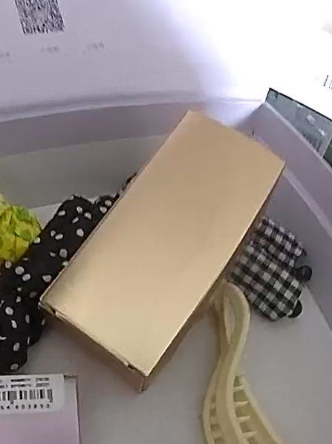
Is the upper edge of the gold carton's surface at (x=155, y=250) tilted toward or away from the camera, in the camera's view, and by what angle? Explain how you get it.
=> Normal (right, down, forward): [0.07, -0.45, -0.89]
Result: 23° away.
